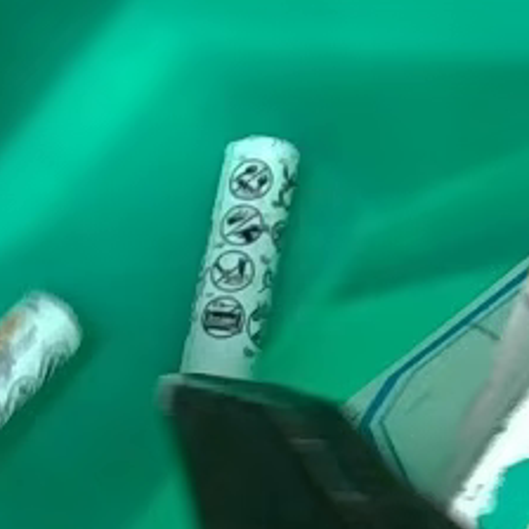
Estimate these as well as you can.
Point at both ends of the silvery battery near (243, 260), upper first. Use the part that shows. (268, 138) and (219, 378)
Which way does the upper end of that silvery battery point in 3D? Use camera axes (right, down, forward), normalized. x=0.17, y=-0.95, z=0.25
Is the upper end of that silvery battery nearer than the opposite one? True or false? False.
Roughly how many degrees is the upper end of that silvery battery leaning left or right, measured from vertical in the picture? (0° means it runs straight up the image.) 12° right.
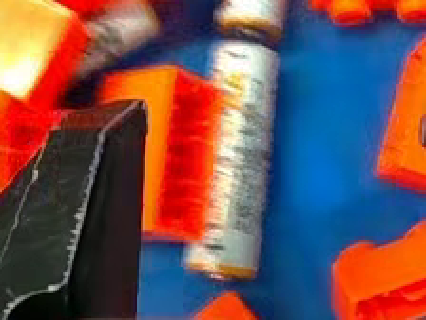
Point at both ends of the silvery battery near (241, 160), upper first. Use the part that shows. (250, 42) and (232, 279)
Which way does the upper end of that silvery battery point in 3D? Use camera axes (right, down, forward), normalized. x=0.08, y=-0.96, z=0.26
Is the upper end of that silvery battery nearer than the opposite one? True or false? False.
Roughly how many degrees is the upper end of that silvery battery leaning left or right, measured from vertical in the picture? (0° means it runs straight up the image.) 4° right.
